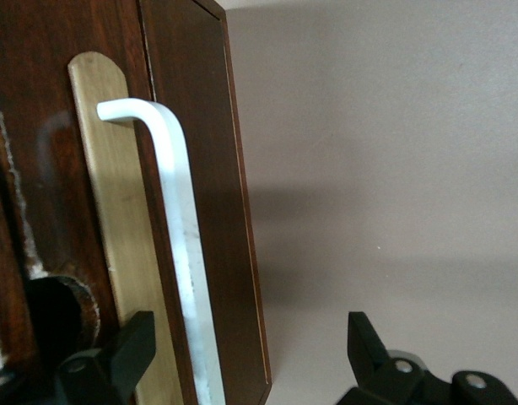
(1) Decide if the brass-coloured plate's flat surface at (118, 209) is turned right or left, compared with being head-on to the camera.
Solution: Right
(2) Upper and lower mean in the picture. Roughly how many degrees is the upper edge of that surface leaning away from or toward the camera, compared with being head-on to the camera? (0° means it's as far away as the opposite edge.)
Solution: Away by 6 degrees
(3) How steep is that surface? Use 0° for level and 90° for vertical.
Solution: 88 degrees
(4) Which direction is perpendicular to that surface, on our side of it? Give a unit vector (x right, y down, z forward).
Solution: x=0.92, y=-0.08, z=-0.39
